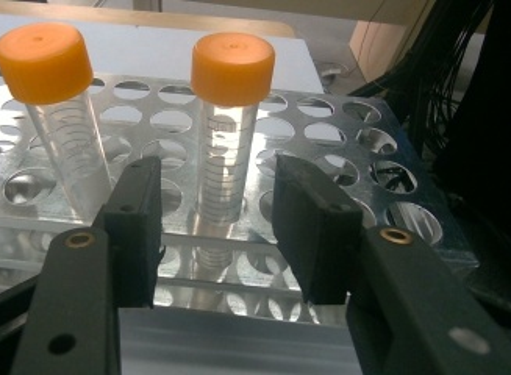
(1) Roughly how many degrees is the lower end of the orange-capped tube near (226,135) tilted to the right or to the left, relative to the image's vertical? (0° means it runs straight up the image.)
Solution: Left by 6 degrees
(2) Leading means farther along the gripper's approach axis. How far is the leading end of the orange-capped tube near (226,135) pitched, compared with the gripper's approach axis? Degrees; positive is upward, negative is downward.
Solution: -61
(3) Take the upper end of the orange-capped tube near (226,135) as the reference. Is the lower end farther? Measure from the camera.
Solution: Yes
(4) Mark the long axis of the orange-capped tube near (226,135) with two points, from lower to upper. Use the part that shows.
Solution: (216,229) and (237,33)
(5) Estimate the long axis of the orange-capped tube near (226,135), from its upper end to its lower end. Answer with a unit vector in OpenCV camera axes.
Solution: (-0.14, 0.68, 0.72)
